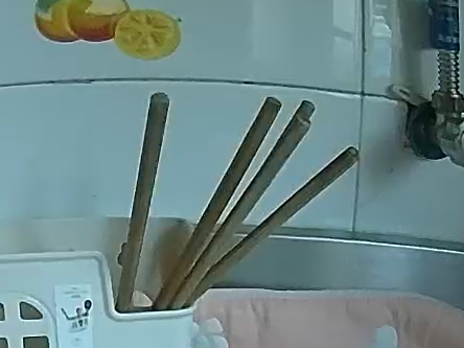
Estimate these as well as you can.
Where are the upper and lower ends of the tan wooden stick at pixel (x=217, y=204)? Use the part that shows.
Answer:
(x=276, y=98) and (x=157, y=310)
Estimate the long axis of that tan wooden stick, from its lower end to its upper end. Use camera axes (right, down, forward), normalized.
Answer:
(0.46, -0.81, -0.36)
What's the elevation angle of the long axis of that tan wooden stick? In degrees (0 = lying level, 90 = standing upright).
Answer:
62°
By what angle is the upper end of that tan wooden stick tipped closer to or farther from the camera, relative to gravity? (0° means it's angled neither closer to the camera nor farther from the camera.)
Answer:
14° closer to the camera
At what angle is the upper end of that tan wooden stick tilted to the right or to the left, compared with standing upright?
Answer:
25° to the right
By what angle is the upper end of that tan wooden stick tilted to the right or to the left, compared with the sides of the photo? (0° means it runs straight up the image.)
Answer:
29° to the right
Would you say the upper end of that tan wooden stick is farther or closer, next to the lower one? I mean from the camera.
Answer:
closer
